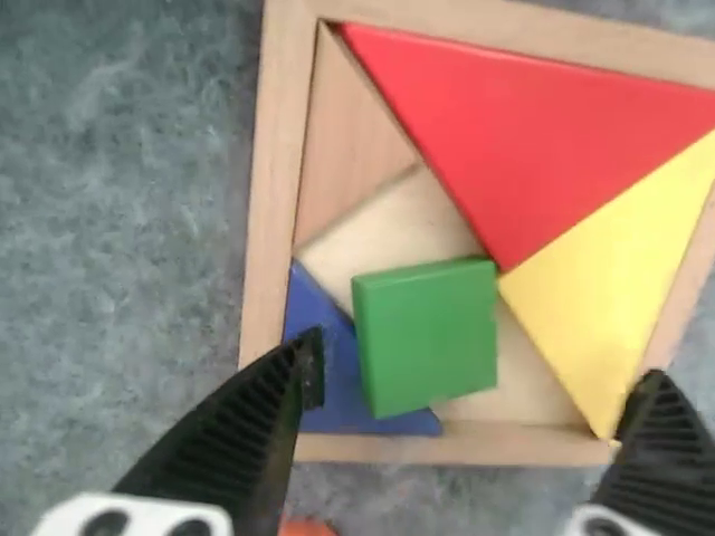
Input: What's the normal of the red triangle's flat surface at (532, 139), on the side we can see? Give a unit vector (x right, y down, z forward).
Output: x=0.17, y=0.35, z=-0.92
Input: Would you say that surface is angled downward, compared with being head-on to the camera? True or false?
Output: True.
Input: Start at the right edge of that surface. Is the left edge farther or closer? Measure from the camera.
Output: Closer.
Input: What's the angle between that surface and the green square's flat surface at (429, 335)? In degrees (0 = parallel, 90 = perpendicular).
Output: 5°.
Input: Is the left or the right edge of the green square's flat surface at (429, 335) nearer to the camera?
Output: The left edge.
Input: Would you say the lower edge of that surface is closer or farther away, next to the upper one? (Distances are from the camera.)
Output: Farther away.
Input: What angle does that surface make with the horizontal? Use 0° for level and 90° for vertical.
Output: 5°.
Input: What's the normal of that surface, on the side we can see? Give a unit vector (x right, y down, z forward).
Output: x=0.24, y=0.28, z=-0.93
